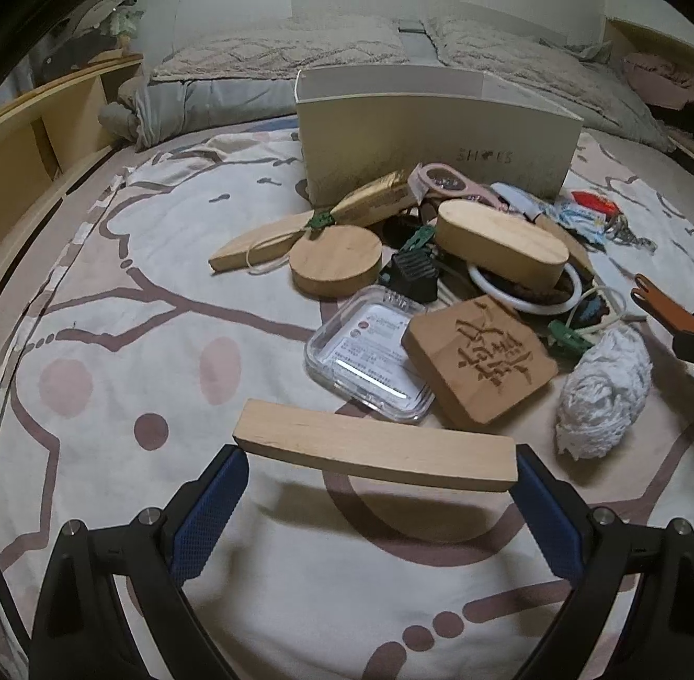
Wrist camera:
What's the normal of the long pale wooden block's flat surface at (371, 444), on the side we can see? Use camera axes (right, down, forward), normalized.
x=-0.06, y=-0.70, z=-0.72
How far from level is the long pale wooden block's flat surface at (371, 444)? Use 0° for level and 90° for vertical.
4°
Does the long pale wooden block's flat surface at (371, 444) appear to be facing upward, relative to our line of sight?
yes
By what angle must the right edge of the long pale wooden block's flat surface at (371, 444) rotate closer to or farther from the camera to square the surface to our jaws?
turn it 1° farther from the camera
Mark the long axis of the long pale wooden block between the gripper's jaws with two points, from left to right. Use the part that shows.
(236, 418) and (518, 470)
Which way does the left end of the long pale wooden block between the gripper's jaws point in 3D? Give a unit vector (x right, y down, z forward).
x=-0.97, y=-0.14, z=0.21
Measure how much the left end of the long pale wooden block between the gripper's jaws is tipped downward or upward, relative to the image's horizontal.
10° up
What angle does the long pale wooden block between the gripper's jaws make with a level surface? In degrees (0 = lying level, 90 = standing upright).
2°
